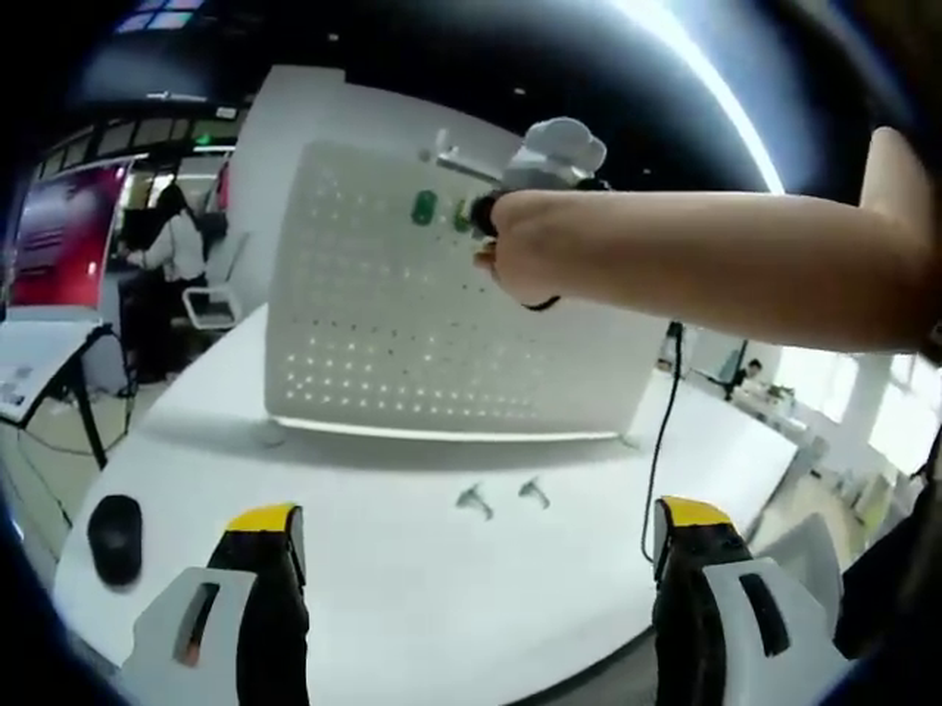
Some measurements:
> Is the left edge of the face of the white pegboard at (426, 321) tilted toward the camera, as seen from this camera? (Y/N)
Y
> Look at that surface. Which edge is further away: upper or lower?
Lower.
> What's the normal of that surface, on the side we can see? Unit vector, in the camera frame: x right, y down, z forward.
(0.34, 0.33, -0.88)
